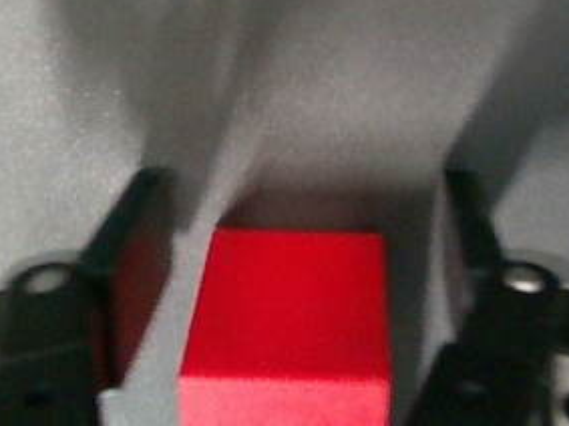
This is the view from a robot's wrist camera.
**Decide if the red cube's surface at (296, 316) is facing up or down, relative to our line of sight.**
up

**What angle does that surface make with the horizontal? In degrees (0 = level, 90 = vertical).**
87 degrees

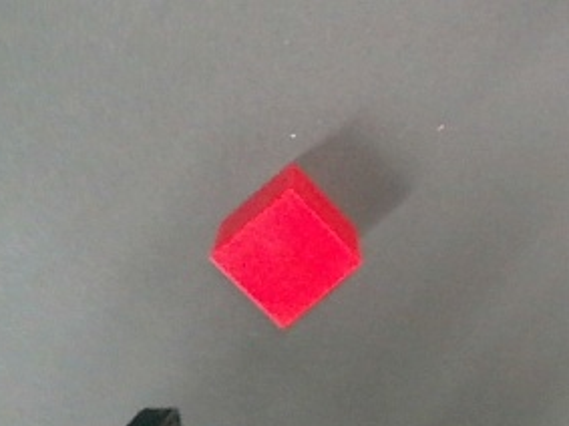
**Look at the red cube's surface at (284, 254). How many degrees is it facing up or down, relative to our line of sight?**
20 degrees down

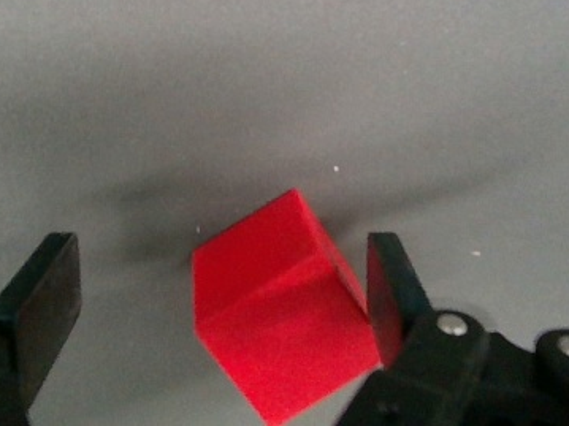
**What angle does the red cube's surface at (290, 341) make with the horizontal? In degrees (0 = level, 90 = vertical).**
5 degrees

